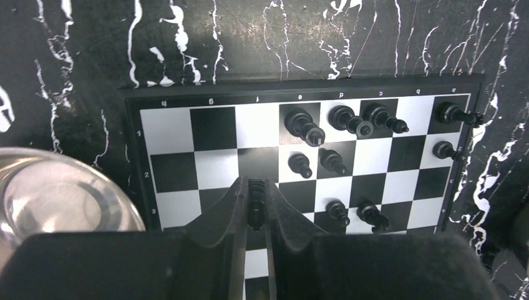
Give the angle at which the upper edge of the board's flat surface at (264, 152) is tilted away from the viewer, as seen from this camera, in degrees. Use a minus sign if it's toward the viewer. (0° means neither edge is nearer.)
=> -21
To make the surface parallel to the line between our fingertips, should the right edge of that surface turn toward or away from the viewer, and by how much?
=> Turn it 9° toward the viewer
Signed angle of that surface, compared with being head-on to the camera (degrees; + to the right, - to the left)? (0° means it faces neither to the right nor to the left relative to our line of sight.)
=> 10
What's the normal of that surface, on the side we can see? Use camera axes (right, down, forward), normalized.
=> x=0.17, y=0.35, z=-0.92
